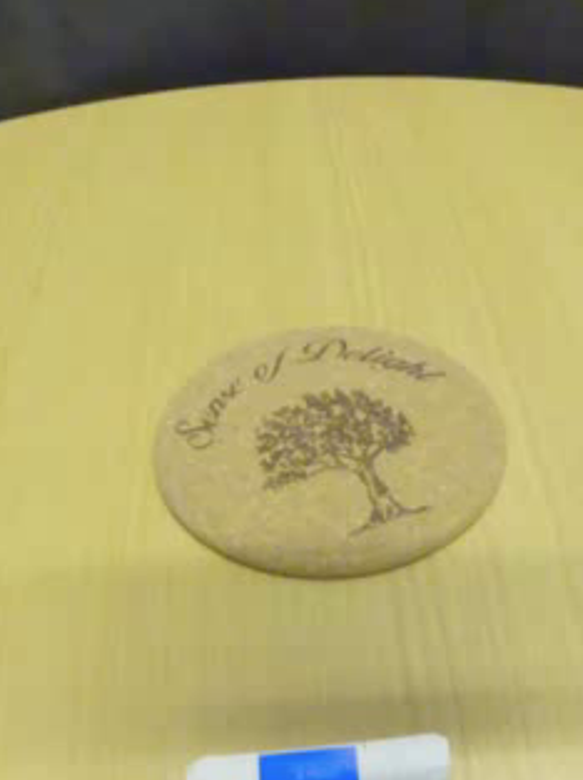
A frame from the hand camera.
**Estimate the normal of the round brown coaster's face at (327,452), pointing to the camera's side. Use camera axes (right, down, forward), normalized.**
x=-0.06, y=-0.70, z=-0.72

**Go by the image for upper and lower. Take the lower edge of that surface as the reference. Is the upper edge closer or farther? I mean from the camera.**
Farther.

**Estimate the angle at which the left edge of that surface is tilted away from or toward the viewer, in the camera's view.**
Away from the viewer by 2°.

